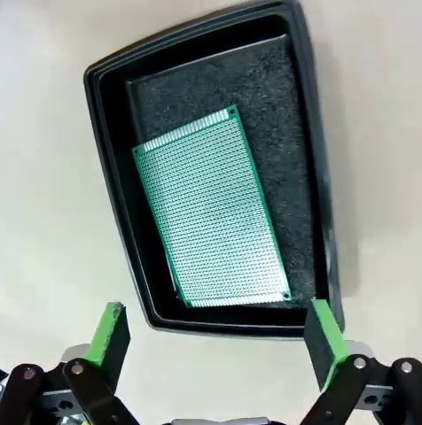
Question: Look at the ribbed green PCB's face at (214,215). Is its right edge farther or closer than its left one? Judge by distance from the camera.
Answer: closer

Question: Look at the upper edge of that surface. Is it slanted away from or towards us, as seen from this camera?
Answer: towards

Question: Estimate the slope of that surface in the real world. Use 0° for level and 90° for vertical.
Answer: 0 deg

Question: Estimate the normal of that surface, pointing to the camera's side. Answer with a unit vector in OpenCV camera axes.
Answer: (-0.39, 0.27, -0.88)

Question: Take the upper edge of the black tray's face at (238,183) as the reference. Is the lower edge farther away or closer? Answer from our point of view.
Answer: farther away

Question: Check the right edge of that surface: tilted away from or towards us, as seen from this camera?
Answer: towards

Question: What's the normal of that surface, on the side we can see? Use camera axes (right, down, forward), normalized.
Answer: (-0.39, 0.25, -0.89)

